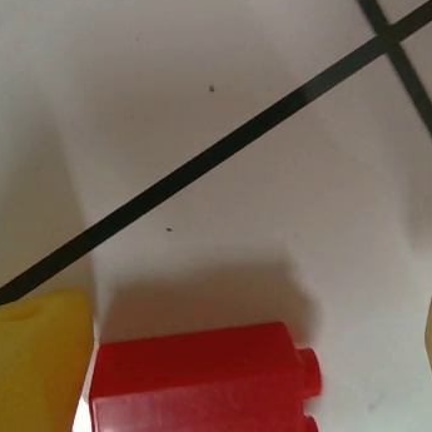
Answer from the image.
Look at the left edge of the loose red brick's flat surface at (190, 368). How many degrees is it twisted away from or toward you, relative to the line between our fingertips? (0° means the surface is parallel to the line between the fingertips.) 1 degree away
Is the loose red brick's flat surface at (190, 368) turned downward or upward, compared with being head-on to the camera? Up
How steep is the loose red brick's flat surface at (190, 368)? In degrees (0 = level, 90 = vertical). 86 degrees
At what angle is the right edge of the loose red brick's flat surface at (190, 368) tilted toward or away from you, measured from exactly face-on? 6 degrees toward
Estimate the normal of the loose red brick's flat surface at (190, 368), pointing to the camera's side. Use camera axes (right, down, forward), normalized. x=-0.04, y=-0.91, z=-0.40
